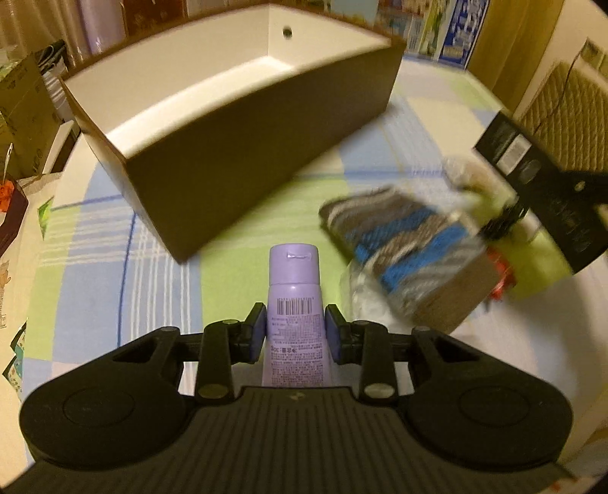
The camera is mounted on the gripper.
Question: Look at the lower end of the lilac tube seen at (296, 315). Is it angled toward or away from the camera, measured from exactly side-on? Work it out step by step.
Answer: Ends: lower (299, 387); upper (293, 243)
Axis, upper to lower (right, down, forward): (0.05, 0.89, -0.45)
Result: Toward the camera

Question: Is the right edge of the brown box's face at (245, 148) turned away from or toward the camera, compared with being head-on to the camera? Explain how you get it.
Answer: Normal (right, down, forward): (0.75, 0.61, -0.26)
Result: Away from the camera

